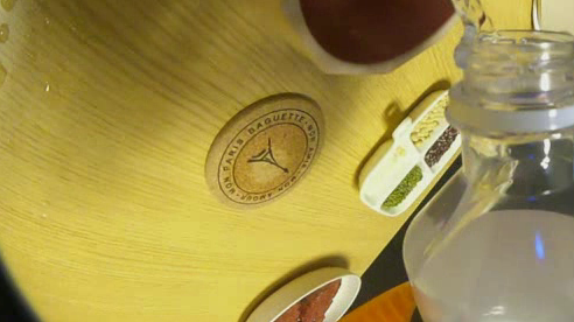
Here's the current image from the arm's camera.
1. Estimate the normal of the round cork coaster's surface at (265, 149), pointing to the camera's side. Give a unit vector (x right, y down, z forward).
[0.62, 0.49, -0.61]
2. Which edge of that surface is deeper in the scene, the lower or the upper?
The lower edge.
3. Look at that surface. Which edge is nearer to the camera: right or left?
The left edge.
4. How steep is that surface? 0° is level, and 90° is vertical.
1 degree.
